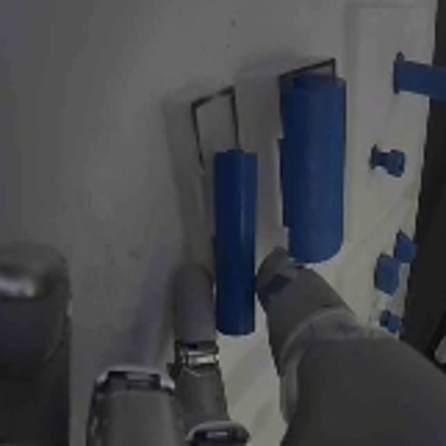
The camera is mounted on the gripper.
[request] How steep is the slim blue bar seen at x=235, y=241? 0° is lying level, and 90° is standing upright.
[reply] 0°
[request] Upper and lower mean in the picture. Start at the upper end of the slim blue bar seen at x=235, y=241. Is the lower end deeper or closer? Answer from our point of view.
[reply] Deeper
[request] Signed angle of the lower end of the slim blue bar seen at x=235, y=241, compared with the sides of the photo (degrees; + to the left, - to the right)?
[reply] 1
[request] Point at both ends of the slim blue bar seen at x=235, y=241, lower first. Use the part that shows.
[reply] x=235, y=334 and x=236, y=148
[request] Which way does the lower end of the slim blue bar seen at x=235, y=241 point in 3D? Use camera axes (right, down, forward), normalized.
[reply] (0.00, 0.95, 0.30)
